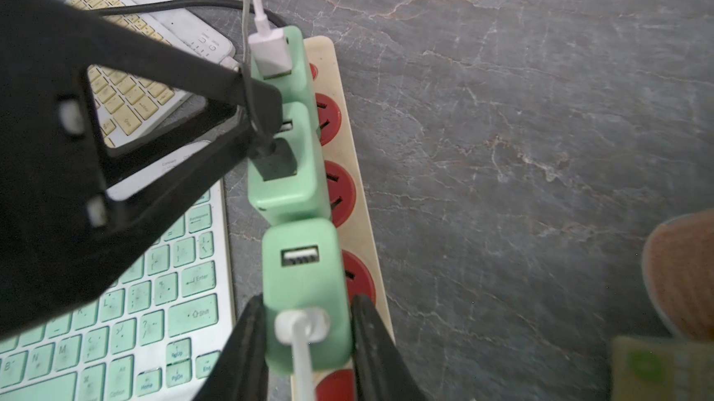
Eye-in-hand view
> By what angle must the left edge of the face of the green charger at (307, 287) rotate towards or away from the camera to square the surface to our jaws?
turn it 6° towards the camera
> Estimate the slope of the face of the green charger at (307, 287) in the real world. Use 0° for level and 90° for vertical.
4°
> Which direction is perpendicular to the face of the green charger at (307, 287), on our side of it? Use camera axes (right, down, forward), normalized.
[0.06, -0.33, -0.94]
